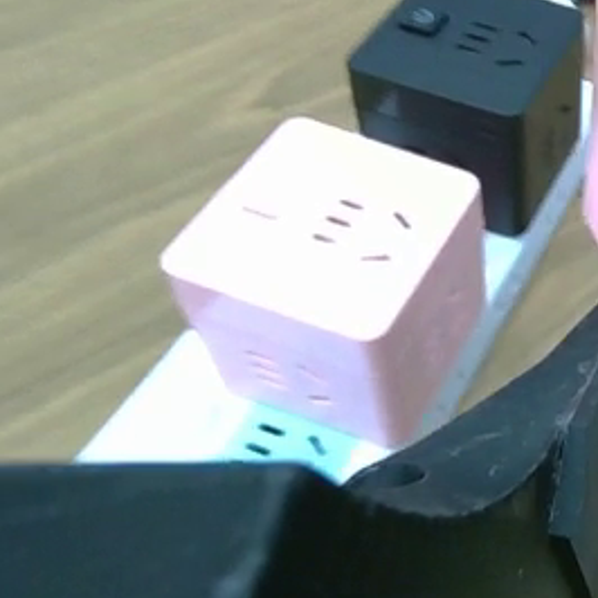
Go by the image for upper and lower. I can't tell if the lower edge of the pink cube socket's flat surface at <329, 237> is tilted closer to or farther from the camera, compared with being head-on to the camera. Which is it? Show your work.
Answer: Normal (right, down, forward): (-0.18, -0.55, -0.81)
Result: Closer to the camera
